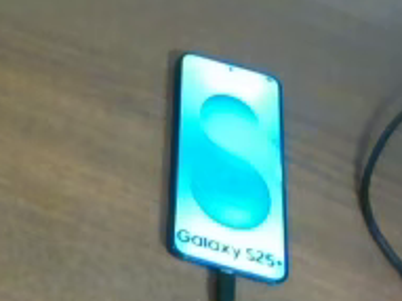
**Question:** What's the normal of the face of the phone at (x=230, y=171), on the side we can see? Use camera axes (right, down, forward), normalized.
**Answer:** (0.51, -0.42, -0.75)

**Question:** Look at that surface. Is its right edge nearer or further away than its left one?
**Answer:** further away

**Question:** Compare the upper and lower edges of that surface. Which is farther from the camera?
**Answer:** upper

